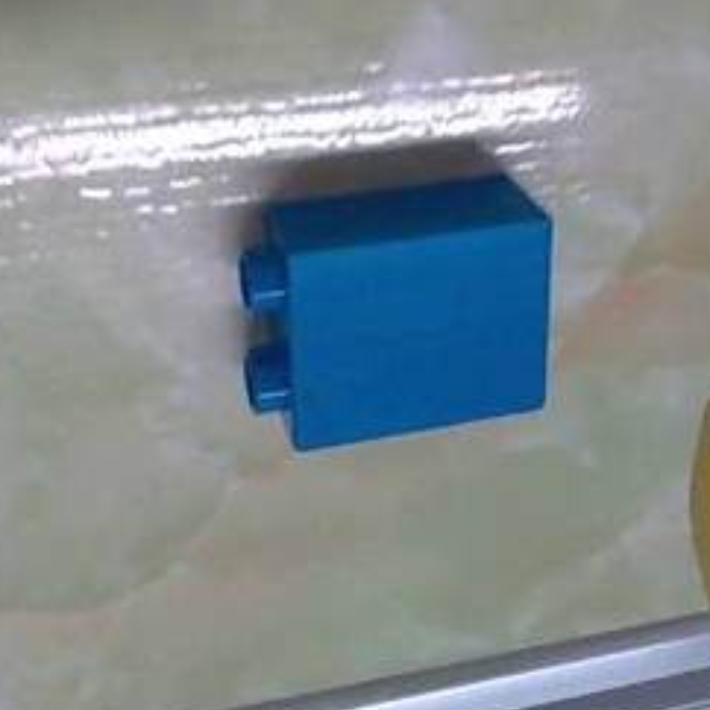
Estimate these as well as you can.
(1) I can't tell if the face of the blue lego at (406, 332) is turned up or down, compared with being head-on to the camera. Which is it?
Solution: Down.
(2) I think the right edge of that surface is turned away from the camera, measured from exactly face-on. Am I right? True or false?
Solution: True.
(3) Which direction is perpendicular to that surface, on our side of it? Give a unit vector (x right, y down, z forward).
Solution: x=0.28, y=0.50, z=-0.82
